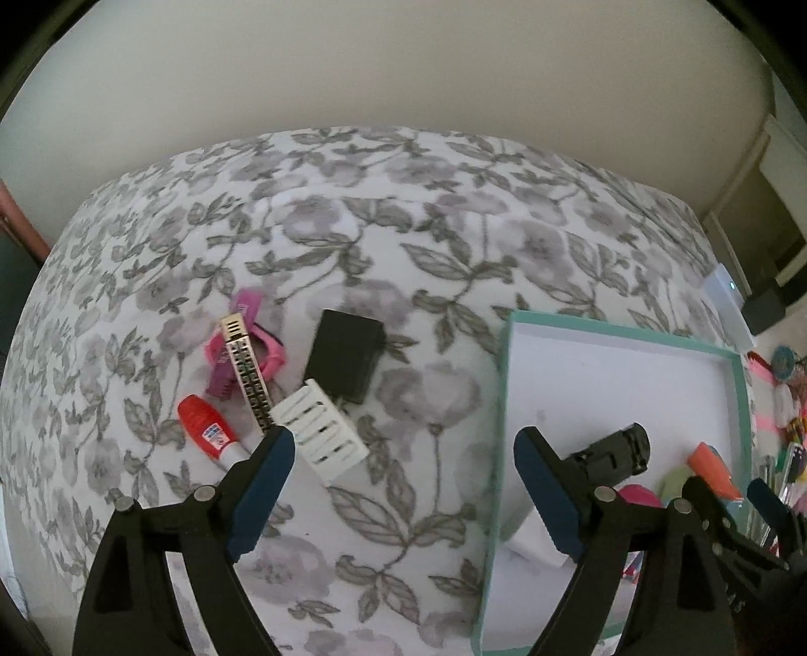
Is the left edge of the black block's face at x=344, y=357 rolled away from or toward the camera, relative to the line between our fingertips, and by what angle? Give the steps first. Normal (right, down, forward): x=-0.01, y=-0.37, z=-0.93
Line between the fingertips: x=1.00, y=0.01, z=0.02
Result: Away from the camera by 2°.
